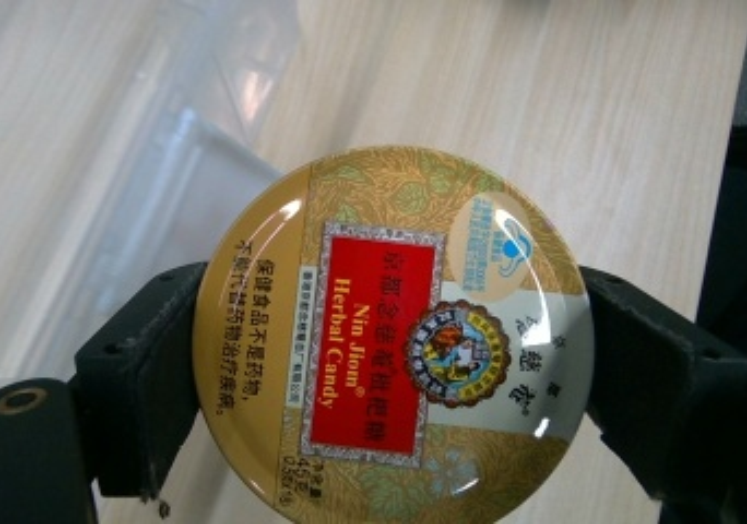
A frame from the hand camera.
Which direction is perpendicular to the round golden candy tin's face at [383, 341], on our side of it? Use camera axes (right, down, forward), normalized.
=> [0.04, -0.04, -1.00]
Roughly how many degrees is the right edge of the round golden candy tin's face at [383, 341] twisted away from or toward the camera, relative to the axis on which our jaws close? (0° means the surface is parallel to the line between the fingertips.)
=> 1° toward the camera.
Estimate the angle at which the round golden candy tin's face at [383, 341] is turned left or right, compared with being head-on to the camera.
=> 4° right.
